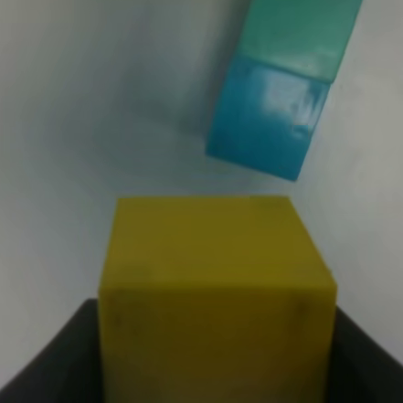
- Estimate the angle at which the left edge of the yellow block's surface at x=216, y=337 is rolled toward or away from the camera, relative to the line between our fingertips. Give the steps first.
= Normal (right, down, forward): x=0.07, y=0.30, z=-0.95
Line between the fingertips: x=1.00, y=-0.01, z=0.01
Result: Toward the camera by 3°
